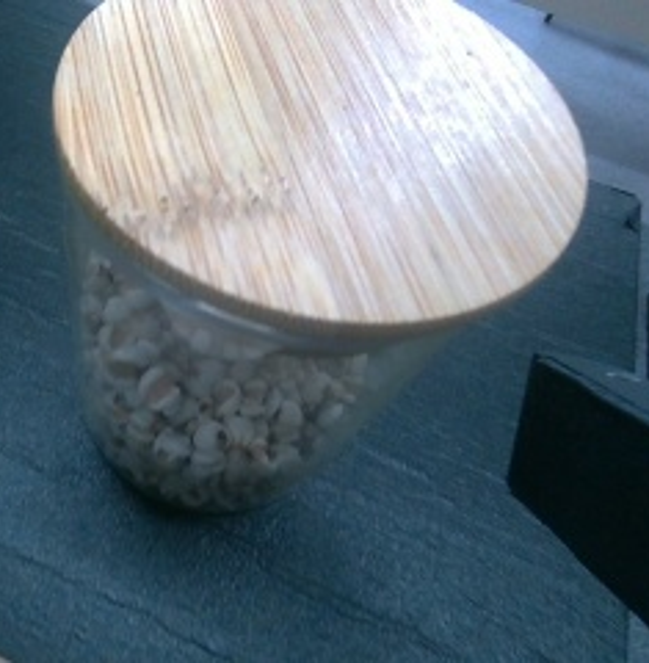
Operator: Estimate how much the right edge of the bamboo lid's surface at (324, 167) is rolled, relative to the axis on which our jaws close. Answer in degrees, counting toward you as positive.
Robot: -4
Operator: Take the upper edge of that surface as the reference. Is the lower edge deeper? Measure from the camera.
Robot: no
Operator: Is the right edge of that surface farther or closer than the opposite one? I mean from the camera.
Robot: farther
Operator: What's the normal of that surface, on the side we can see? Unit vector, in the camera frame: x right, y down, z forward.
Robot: (0.30, -0.51, -0.81)
